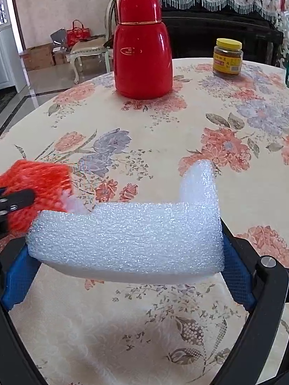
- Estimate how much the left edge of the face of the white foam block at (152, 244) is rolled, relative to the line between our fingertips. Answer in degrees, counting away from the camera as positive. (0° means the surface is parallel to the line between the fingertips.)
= 5
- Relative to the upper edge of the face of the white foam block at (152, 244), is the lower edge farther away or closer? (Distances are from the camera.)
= closer
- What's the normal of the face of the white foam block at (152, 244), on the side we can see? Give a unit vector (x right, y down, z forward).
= (-0.02, -0.50, -0.87)
